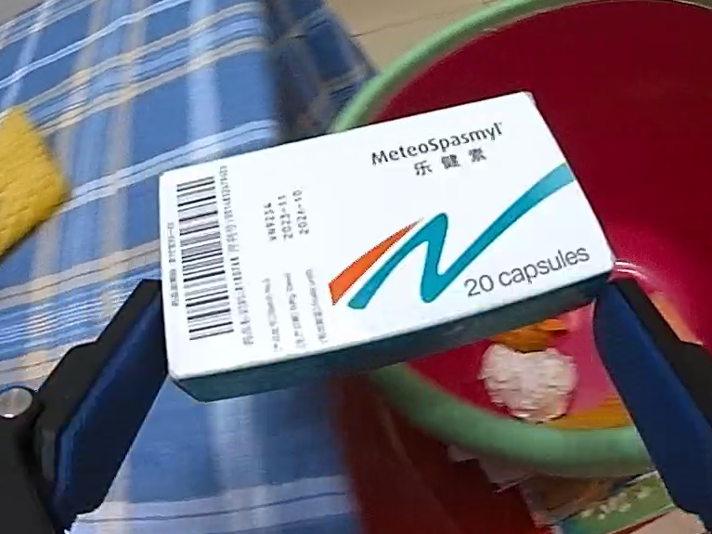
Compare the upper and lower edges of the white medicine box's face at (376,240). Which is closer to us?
lower
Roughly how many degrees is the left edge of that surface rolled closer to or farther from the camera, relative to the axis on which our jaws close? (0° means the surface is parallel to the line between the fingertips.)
farther by 2 deg
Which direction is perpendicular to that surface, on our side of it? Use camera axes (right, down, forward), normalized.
(-0.08, -0.41, -0.91)
